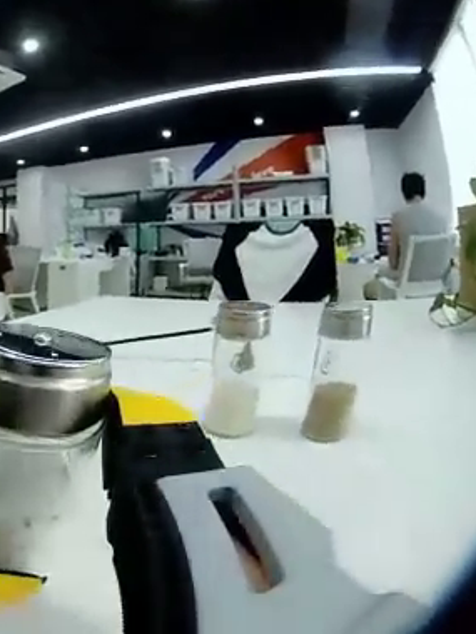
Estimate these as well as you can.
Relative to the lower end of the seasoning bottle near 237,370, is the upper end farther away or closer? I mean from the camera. Closer.
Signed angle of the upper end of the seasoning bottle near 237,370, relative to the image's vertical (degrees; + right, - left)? 8
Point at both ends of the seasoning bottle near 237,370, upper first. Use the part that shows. 244,302 and 224,436
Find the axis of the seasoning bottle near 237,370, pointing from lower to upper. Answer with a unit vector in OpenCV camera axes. (0.05, -0.98, -0.19)
